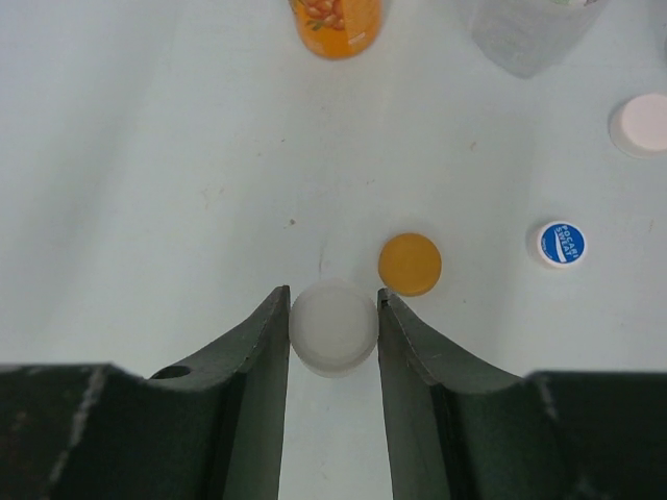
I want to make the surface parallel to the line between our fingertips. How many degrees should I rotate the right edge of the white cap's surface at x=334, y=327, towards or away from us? turn it 3° towards us
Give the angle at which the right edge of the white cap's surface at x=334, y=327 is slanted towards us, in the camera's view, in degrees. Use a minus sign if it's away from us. -2
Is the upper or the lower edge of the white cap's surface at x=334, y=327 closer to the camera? lower
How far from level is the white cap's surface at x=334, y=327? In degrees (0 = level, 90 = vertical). 17°
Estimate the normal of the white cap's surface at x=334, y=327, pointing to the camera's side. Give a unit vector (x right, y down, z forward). [0.03, -0.42, -0.91]
